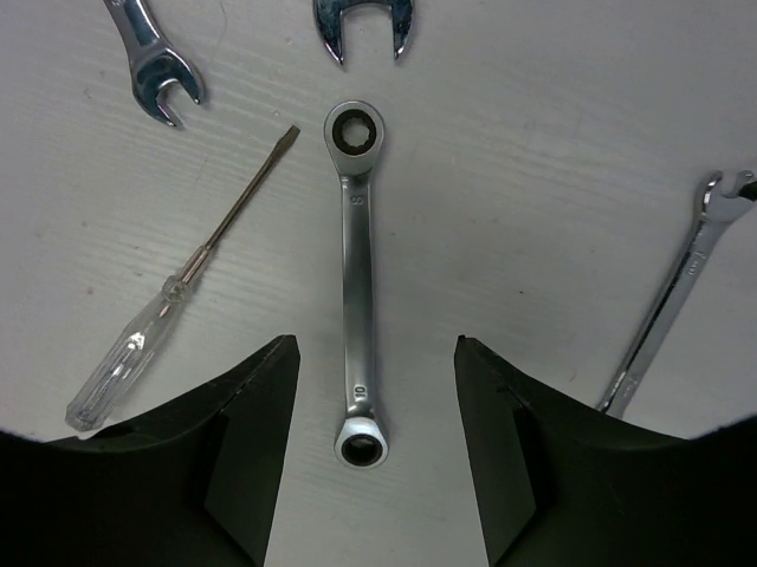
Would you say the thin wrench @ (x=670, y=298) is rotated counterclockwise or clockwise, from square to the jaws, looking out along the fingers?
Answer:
clockwise
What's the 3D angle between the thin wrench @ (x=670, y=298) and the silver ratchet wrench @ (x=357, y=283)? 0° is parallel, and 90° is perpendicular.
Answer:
16°
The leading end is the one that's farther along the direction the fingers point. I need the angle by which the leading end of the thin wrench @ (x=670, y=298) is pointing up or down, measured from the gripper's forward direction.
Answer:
up by 61°
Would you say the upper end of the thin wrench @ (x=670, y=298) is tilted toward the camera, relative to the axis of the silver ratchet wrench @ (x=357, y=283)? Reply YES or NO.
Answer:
NO
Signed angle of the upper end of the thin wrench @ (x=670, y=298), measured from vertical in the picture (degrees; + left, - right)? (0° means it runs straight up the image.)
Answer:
-28
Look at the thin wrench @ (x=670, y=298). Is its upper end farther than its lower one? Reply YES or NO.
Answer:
NO
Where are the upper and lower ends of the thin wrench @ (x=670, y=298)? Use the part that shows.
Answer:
(x=741, y=168) and (x=608, y=415)
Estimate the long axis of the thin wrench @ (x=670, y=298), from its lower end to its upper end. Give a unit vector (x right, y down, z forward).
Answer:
(0.27, -0.90, -0.33)
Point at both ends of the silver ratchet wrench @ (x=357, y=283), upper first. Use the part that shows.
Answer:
(x=353, y=101) and (x=362, y=467)
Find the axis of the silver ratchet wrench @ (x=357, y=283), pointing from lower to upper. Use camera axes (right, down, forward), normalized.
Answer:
(-0.01, -0.94, -0.35)
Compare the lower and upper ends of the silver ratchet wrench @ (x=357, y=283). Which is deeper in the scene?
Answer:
lower
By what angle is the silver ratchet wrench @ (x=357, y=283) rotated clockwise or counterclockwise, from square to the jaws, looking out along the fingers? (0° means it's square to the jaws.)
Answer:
0°
